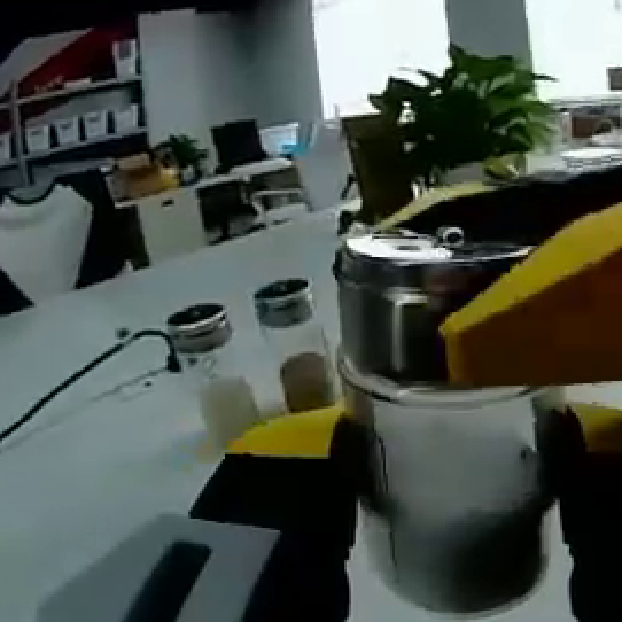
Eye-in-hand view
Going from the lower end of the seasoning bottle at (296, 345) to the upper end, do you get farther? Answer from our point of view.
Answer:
Nope.
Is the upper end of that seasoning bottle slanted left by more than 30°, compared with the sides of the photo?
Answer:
Nope.
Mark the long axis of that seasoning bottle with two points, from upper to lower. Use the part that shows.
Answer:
(278, 280) and (317, 408)
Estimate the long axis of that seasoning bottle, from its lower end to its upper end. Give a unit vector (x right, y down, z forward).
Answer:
x=-0.24, y=-0.91, z=-0.33
